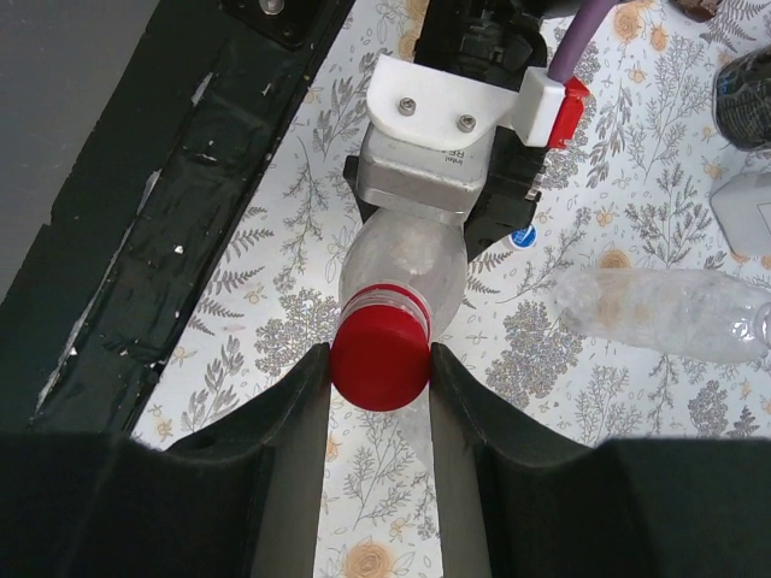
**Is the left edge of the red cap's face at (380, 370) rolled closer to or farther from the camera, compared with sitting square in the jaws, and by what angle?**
0 deg

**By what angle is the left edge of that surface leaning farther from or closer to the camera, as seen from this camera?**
1 deg farther

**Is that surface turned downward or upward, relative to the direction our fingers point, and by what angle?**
33 deg up

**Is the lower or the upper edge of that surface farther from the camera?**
Lower

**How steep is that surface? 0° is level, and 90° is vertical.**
19 deg

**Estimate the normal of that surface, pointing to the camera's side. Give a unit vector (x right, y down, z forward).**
(-0.01, 0.29, -0.96)

